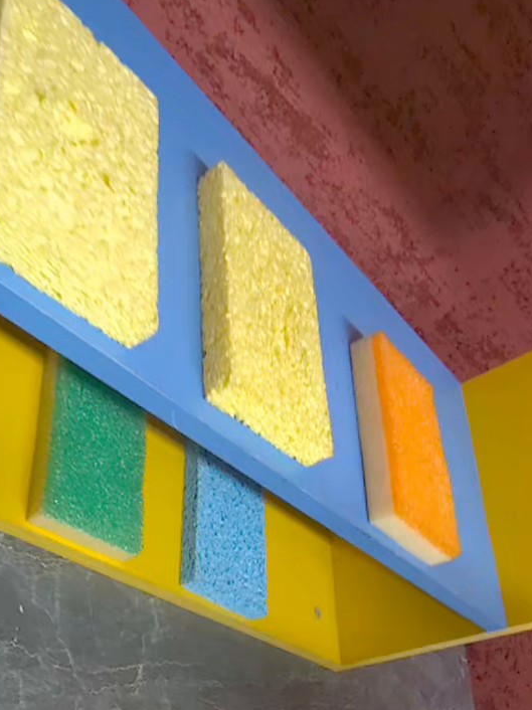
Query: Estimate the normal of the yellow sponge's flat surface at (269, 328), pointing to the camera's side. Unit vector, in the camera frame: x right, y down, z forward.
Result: x=0.79, y=-0.43, z=-0.44
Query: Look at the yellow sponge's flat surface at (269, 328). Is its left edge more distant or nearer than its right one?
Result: Nearer
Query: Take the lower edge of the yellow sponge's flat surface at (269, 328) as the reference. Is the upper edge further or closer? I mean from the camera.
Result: Further
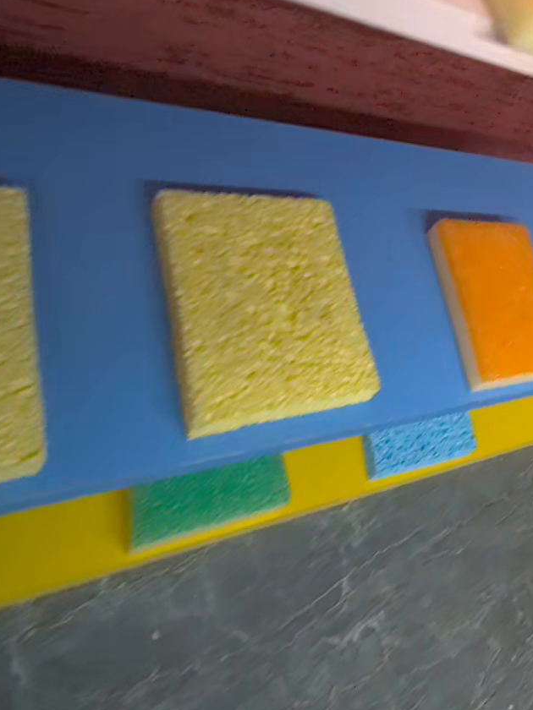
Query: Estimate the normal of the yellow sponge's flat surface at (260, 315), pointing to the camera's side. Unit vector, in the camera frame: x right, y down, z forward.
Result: x=0.23, y=-0.44, z=-0.87
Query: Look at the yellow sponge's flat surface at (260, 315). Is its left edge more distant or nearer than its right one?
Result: Nearer
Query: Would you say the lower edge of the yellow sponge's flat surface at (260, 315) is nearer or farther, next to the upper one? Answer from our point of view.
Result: Nearer
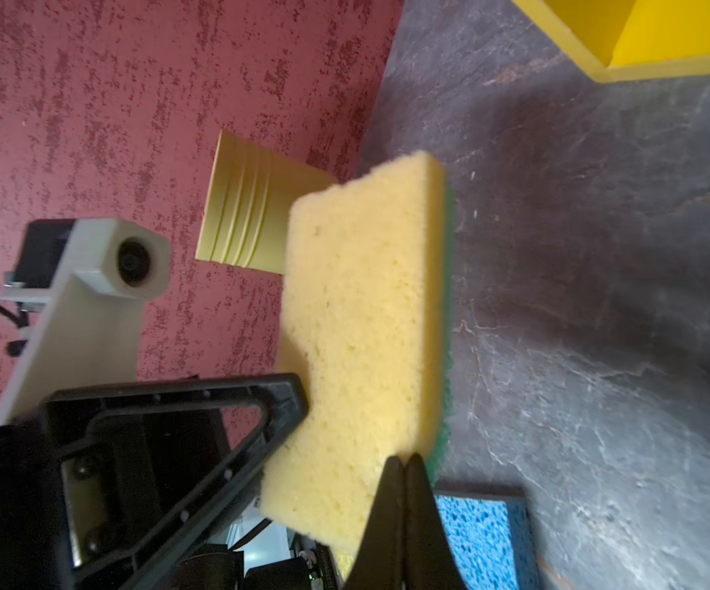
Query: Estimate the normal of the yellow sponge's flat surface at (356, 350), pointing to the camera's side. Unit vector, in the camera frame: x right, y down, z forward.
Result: x=-0.69, y=-0.18, z=-0.70
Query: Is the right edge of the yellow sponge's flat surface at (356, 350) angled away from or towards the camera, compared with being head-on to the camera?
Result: Towards
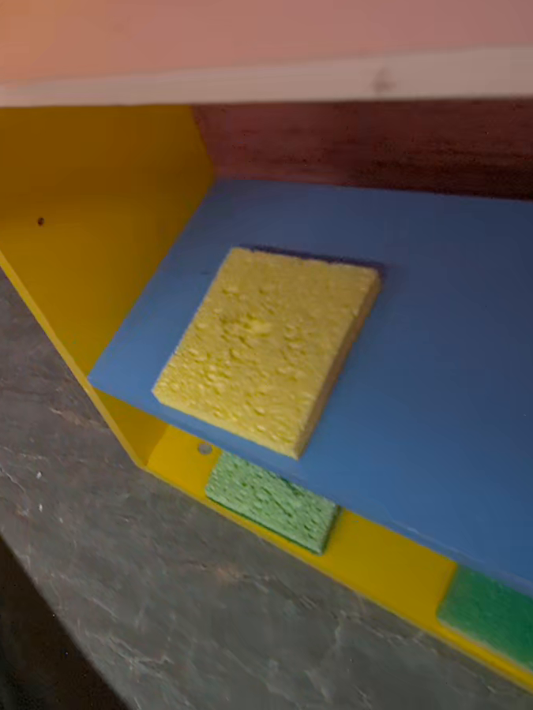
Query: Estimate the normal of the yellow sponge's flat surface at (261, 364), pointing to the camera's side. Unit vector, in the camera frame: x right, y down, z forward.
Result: x=-0.17, y=-0.54, z=-0.83
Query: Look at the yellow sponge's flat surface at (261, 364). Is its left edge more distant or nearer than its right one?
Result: More distant
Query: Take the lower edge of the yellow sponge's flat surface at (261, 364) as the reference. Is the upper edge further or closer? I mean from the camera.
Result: Further
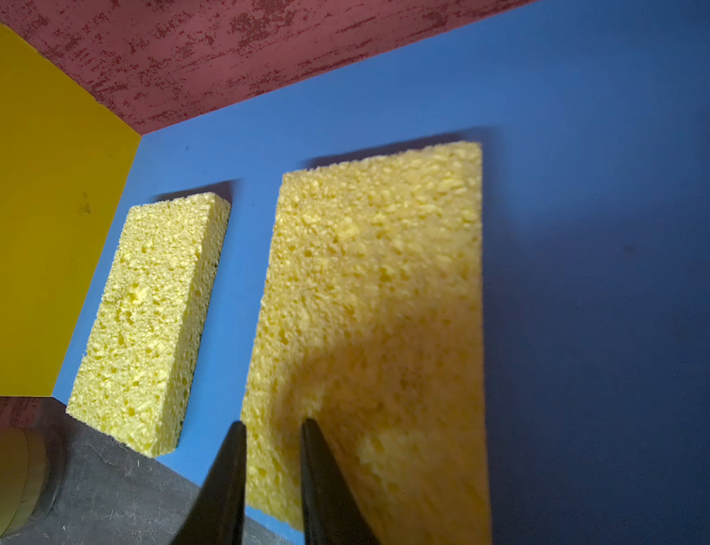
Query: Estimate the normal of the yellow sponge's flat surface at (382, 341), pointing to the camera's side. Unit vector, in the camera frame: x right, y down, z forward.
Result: x=-0.27, y=-0.33, z=-0.91
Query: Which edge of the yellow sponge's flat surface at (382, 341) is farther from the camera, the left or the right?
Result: Left
